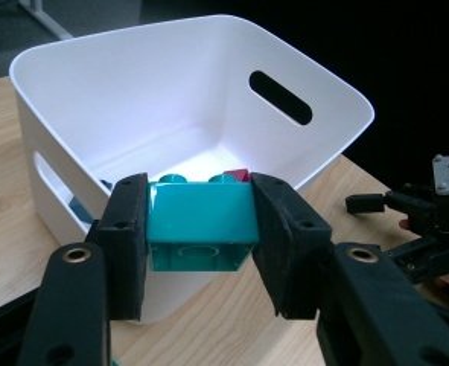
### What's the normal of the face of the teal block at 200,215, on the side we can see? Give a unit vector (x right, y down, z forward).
[0.13, -0.47, -0.87]

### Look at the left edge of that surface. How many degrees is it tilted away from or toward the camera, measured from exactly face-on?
toward by 4°

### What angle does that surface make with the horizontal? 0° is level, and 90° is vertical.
18°

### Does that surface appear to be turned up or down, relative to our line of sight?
up

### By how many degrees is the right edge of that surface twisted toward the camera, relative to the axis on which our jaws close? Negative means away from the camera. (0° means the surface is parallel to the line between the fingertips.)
1

